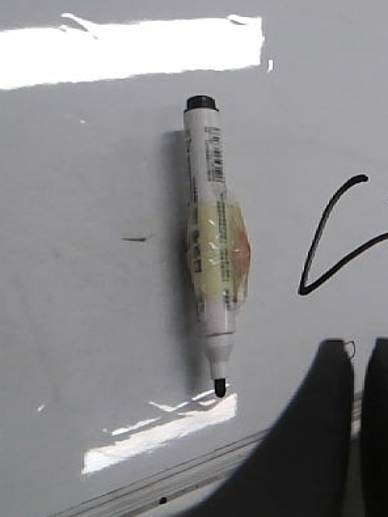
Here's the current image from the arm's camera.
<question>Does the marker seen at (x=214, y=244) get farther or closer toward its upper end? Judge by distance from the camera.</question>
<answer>Farther.</answer>
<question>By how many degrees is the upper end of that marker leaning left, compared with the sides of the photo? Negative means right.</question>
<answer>4</answer>
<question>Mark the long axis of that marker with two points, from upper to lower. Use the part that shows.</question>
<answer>(x=203, y=95) and (x=225, y=396)</answer>
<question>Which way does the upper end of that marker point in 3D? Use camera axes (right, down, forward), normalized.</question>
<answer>(-0.08, -0.99, 0.15)</answer>
